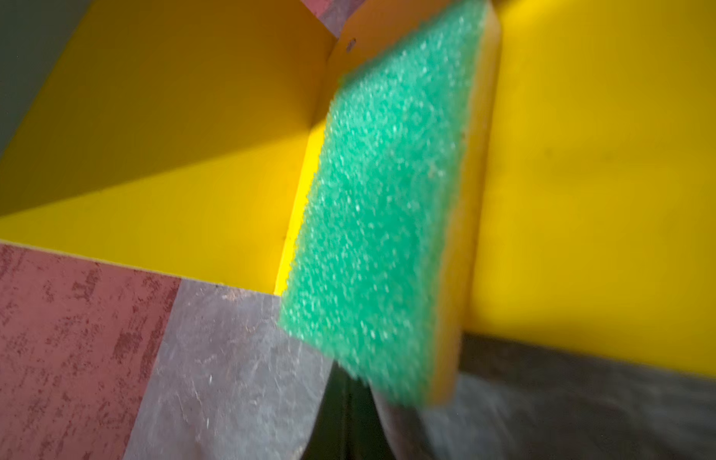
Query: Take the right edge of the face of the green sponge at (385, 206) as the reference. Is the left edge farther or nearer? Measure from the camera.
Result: Farther.
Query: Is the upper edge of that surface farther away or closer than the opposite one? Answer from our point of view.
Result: Farther away.
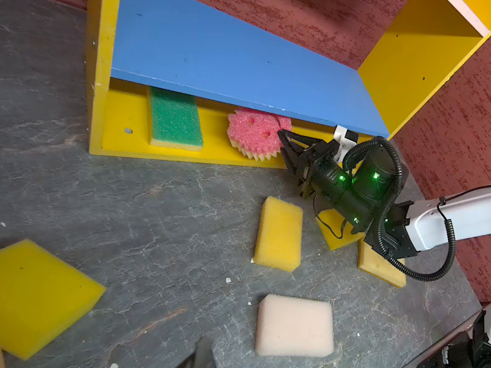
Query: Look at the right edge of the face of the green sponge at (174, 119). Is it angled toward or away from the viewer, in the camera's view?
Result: Away.
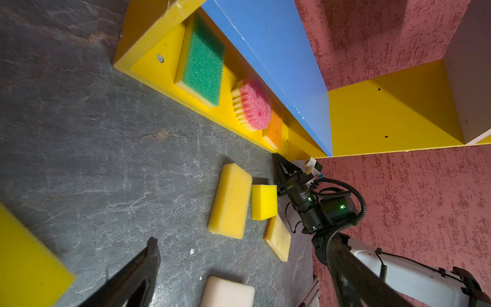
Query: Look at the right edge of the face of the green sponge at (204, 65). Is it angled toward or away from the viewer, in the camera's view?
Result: Away.
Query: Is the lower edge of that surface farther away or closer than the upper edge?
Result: Closer.
